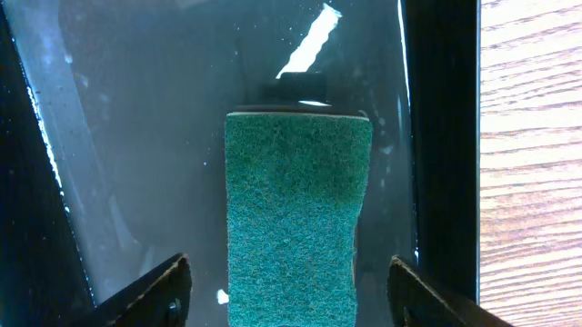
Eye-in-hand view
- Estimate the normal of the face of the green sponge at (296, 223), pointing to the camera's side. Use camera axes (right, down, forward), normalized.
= (0.00, 0.21, -0.98)
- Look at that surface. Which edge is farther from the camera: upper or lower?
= lower
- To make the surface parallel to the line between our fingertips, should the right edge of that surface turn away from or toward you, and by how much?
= 0°
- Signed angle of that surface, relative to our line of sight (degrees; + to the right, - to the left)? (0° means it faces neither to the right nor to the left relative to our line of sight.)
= 1
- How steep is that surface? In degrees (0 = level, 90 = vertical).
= 1°
